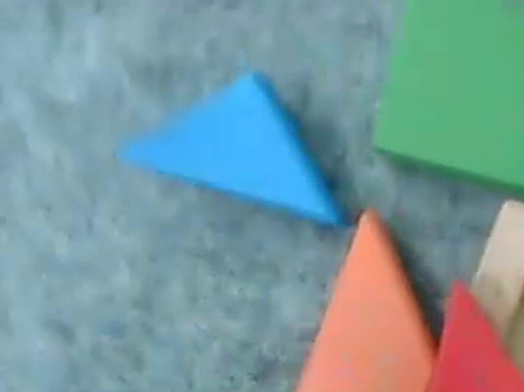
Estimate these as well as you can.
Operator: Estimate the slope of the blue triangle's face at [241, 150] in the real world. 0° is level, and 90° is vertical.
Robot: 2°
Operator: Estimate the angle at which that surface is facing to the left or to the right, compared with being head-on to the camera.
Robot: 28° left
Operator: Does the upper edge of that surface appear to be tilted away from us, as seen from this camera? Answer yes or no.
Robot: Yes
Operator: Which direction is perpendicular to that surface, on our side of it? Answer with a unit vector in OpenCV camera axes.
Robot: x=-0.44, y=-0.17, z=-0.88
